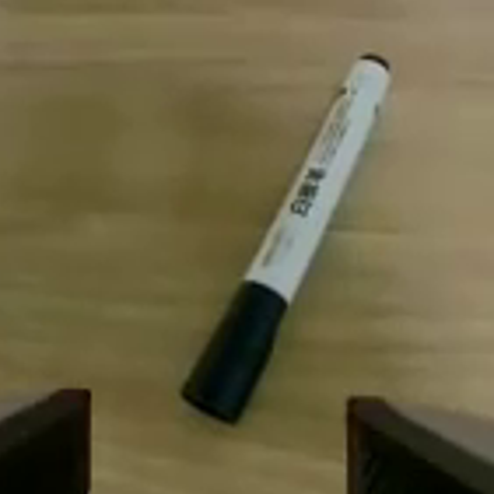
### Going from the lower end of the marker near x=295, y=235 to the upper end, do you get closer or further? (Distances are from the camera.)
Further

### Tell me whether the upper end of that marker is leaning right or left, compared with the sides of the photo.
Right

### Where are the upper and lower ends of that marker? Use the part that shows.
x=378, y=58 and x=204, y=412

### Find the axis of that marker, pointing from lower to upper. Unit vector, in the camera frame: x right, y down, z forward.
(0.44, -0.82, 0.37)

